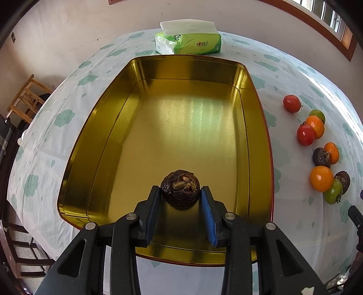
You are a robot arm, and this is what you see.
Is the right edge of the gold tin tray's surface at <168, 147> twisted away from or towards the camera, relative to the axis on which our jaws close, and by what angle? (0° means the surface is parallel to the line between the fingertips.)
Towards by 2 degrees.
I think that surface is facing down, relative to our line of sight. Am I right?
No.
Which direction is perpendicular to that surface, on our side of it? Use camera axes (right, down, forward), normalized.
x=-0.02, y=-0.47, z=-0.88
